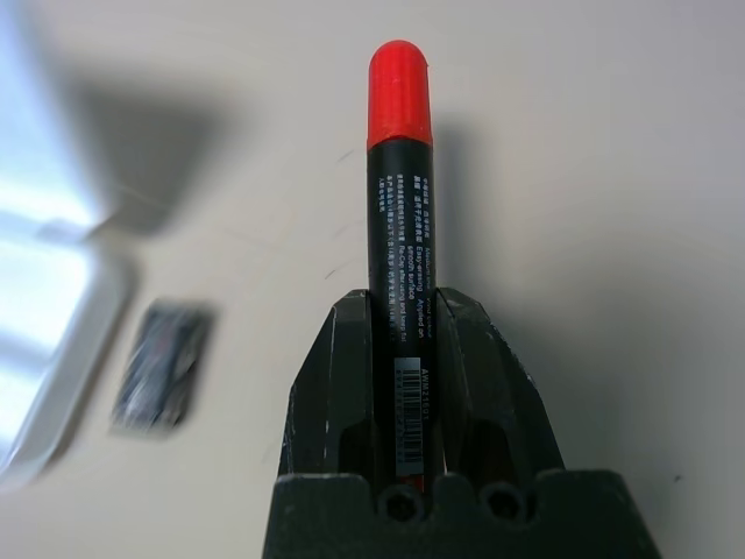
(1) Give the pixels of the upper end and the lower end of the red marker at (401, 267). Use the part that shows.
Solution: (395, 41) and (406, 489)
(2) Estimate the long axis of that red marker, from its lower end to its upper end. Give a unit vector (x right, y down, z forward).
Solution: [-0.01, -0.98, 0.19]
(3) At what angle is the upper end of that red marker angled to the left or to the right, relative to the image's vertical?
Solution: Left by 1°
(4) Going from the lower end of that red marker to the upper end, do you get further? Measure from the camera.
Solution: Yep
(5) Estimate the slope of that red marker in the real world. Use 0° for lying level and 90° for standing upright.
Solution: 6°
